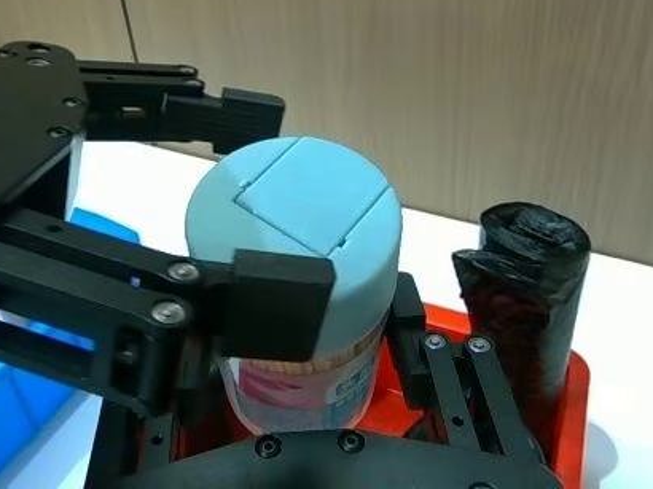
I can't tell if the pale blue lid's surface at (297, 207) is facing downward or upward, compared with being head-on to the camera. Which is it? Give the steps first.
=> Normal (right, down, forward): [0.02, -0.57, -0.82]
Result: Upward
